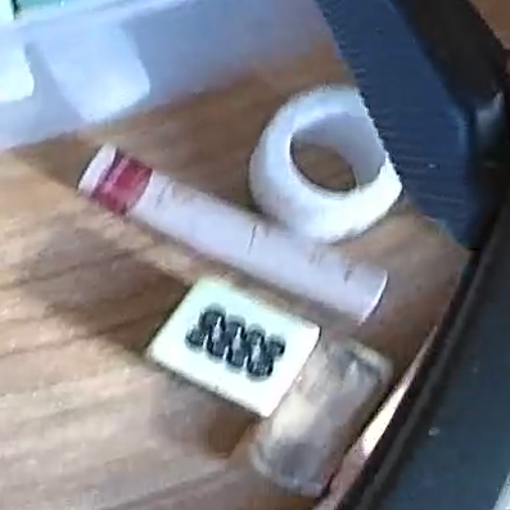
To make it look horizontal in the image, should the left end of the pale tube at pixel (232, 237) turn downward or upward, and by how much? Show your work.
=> Ends: left (90, 162); right (379, 301)
Result: turn it 26° down
